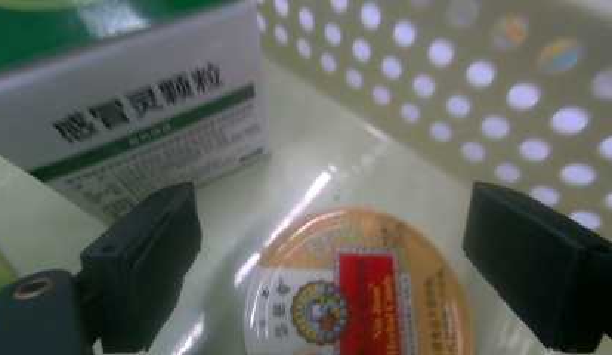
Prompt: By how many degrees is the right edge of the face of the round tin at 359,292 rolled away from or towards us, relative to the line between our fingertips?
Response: 1 deg towards.

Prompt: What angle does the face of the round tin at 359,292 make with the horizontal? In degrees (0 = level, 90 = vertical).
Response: 3 deg.

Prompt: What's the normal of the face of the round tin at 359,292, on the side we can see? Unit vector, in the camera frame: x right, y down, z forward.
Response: x=0.01, y=-0.43, z=-0.90

